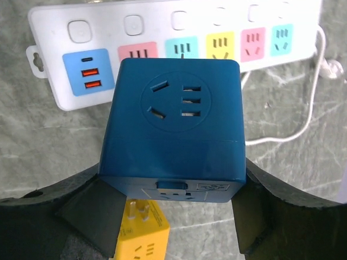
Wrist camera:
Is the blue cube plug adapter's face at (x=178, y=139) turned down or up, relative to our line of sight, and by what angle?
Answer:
23° up.
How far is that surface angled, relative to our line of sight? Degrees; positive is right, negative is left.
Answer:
-2
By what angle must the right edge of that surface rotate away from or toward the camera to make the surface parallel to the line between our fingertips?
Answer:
Turn it 1° toward the camera.
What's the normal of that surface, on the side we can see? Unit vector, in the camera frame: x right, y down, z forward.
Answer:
(-0.04, -0.42, -0.91)
